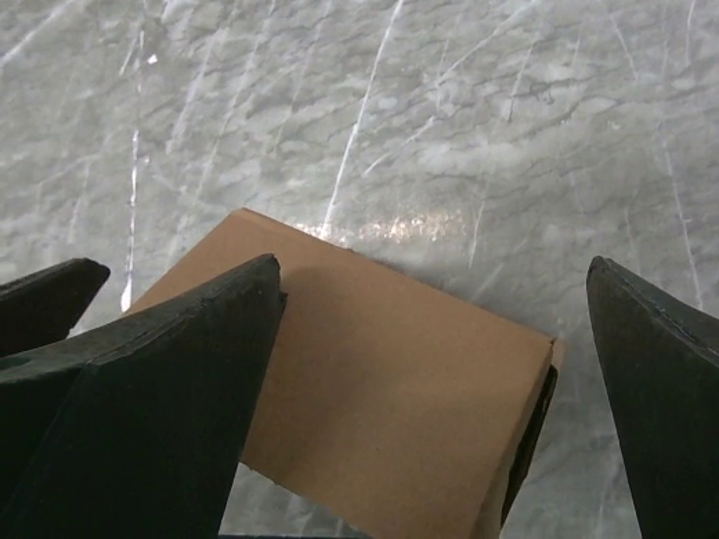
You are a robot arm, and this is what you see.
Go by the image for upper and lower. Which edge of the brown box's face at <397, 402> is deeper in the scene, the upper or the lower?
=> Upper
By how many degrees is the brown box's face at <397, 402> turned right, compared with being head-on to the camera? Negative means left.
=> -5
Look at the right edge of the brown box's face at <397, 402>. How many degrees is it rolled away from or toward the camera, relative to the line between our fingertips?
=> Away by 1°
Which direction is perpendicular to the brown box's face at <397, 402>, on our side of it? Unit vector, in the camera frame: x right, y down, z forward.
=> x=-0.14, y=-0.39, z=-0.91
